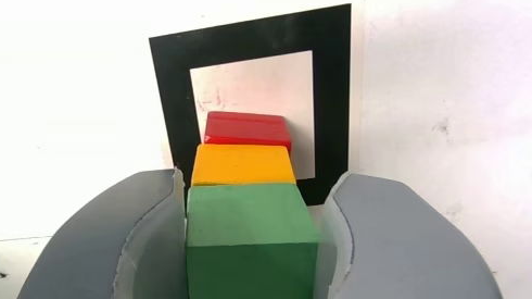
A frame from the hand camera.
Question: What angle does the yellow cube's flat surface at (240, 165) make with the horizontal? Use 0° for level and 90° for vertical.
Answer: 90 degrees

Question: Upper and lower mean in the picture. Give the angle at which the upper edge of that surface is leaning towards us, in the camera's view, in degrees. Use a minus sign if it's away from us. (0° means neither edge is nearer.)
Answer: -66

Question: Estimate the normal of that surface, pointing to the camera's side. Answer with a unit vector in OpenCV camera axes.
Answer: [0.07, -0.93, -0.37]

